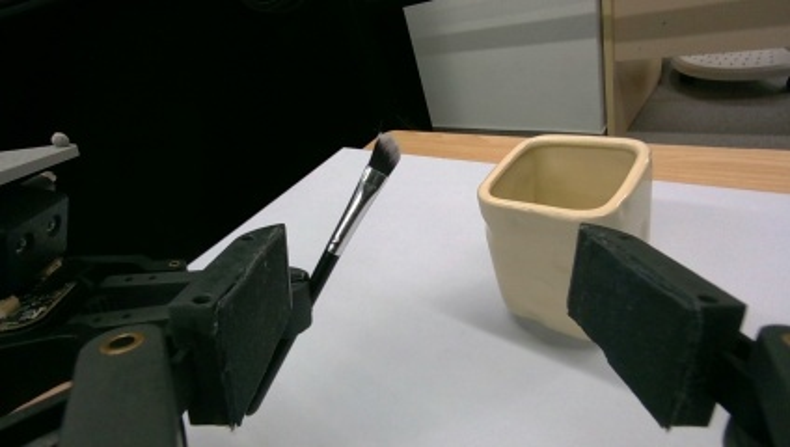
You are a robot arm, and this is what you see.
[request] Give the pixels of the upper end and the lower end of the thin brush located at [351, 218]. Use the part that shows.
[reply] [395, 139] and [306, 299]
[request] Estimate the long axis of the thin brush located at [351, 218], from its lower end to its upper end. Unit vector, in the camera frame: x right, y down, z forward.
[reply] x=0.49, y=-0.83, z=-0.25
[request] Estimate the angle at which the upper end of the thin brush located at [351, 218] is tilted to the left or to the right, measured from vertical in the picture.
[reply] 29 degrees right.
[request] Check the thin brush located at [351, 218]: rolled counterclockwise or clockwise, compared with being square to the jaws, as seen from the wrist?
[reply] CW.
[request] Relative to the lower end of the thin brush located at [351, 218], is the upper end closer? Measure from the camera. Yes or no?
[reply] Yes.
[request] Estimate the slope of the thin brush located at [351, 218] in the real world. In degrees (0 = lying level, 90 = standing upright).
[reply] 39 degrees.
